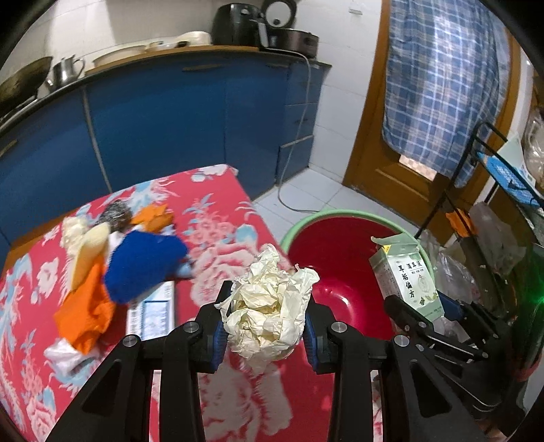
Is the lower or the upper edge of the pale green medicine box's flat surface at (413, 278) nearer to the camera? Lower
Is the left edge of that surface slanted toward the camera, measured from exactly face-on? Yes
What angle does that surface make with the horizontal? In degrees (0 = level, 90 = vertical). 8 degrees
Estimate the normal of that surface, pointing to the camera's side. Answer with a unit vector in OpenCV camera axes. x=0.19, y=-0.64, z=-0.74
